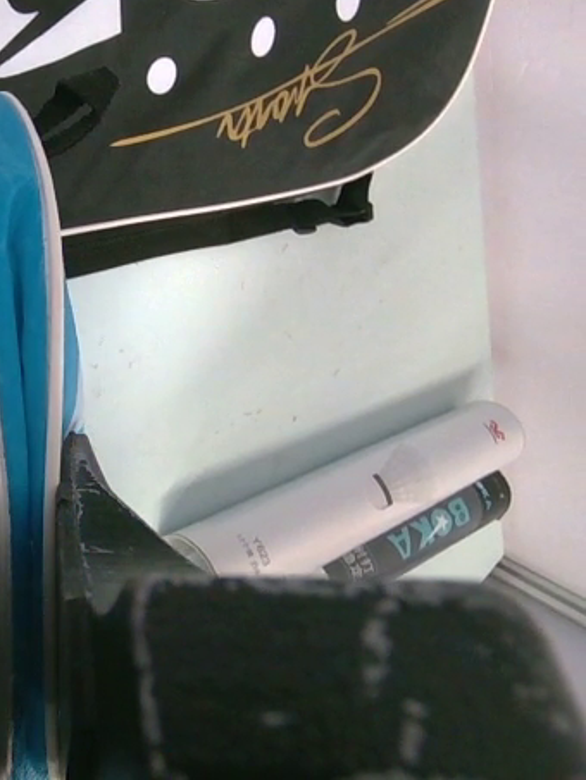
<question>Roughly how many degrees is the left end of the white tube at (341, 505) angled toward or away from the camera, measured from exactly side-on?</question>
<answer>Toward by 51 degrees</answer>
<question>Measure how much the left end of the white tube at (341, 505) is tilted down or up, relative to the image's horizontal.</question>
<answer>Down by 23 degrees</answer>
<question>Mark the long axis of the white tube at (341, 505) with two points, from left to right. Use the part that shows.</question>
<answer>(183, 574) and (522, 427)</answer>
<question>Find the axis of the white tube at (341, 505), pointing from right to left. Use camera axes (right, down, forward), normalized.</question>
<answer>x=-0.64, y=0.20, z=-0.74</answer>
